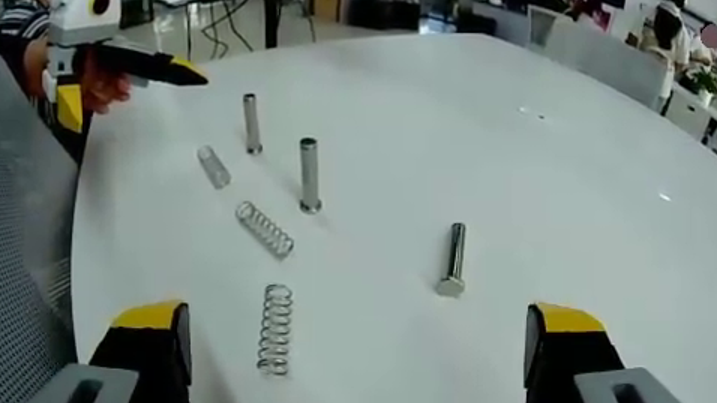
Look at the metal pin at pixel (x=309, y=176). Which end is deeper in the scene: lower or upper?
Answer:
lower
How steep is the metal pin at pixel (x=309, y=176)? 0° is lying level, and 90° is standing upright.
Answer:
89 degrees
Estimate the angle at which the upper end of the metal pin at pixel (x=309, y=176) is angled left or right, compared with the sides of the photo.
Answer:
left by 2 degrees
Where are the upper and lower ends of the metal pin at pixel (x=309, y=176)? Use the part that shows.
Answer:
(x=308, y=138) and (x=310, y=213)
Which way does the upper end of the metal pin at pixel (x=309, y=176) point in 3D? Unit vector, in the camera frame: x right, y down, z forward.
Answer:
x=0.07, y=-0.76, z=-0.65
